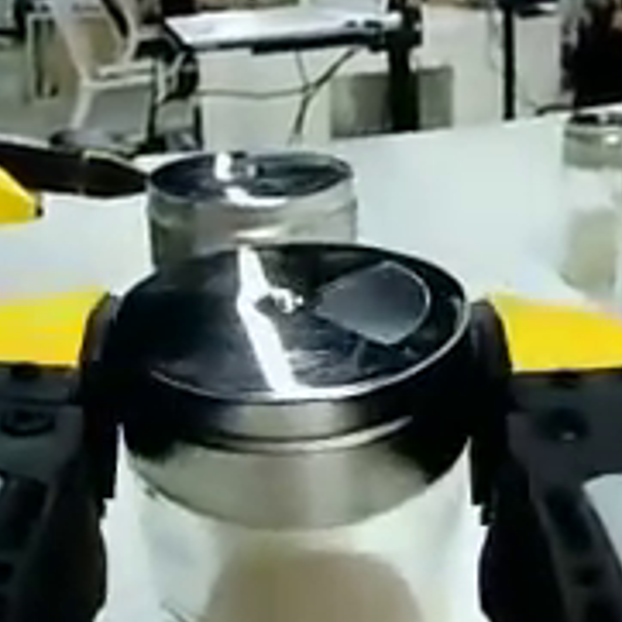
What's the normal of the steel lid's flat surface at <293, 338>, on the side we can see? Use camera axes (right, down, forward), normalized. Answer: [-0.04, -0.85, -0.52]
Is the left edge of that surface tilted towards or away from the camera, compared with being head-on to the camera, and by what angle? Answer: 5 degrees away
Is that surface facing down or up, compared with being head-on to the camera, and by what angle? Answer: 57 degrees up
